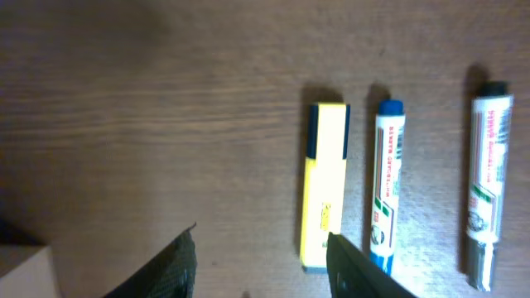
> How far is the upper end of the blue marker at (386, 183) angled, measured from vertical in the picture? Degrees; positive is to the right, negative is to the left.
4
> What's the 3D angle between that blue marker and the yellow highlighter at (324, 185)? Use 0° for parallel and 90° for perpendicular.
5 degrees
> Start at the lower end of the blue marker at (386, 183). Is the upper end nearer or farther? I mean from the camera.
Nearer
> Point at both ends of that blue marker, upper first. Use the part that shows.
(391, 99) and (380, 272)
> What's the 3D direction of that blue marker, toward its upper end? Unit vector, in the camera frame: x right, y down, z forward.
(-0.05, -0.97, -0.25)
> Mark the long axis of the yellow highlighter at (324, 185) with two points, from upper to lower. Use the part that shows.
(332, 103) and (315, 272)
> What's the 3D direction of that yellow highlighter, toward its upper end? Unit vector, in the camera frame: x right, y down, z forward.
(0.03, -0.96, -0.27)
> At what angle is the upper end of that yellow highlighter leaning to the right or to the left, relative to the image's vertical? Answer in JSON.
{"direction": "right", "degrees": 6}
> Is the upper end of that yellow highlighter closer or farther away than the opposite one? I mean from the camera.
Closer
